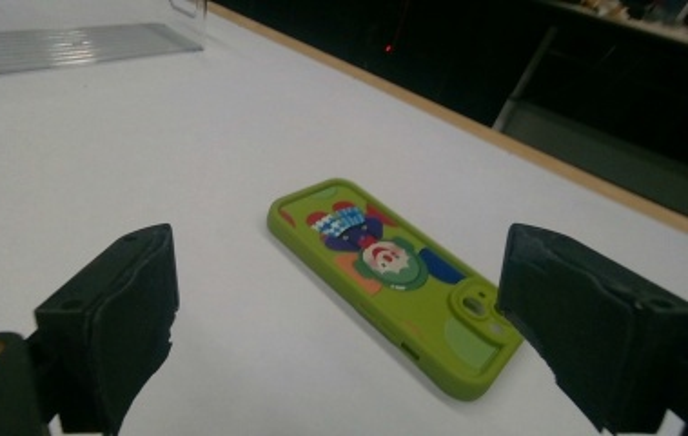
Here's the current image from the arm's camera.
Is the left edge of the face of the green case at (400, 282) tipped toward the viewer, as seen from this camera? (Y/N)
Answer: Y
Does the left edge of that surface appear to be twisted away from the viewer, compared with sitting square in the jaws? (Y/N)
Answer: N
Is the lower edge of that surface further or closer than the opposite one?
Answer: closer
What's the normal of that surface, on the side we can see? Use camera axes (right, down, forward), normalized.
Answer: (0.22, -0.75, -0.62)
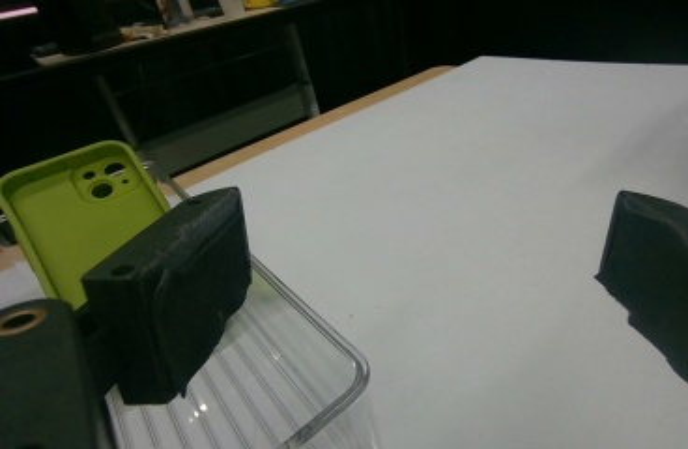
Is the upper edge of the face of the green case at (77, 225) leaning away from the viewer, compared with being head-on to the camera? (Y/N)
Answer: Y
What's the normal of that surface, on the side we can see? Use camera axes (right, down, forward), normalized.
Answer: (0.08, -0.54, -0.84)
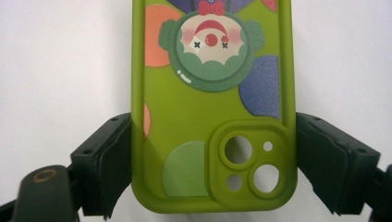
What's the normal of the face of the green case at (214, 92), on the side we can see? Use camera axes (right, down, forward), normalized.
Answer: (0.00, -0.02, -1.00)
